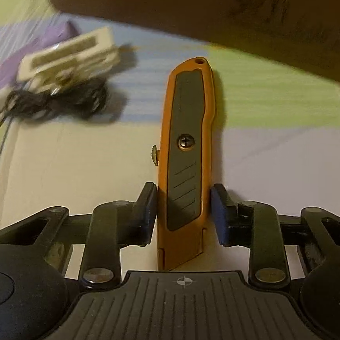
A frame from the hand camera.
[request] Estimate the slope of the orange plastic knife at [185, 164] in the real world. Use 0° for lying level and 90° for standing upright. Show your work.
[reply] Ends: upper [192, 56]; lower [177, 271]
Axis, lower to upper (right, down, forward): x=0.09, y=-0.94, z=0.34
Up: x=-0.15, y=-0.36, z=-0.92
Result: 1 deg.
